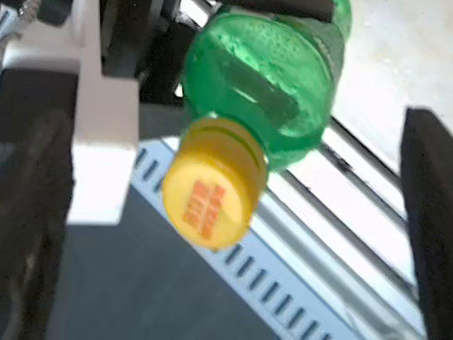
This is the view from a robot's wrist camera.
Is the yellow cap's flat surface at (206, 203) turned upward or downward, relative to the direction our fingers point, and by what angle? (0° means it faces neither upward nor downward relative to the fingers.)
Upward by 21 degrees.
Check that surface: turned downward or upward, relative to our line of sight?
Downward.
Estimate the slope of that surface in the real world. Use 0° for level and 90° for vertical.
7 degrees.
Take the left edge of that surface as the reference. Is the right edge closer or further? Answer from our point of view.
Closer.
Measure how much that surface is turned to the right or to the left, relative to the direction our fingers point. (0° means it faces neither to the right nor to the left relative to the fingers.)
To the left by 17 degrees.
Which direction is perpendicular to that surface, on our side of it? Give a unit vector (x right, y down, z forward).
x=-0.30, y=0.54, z=-0.78
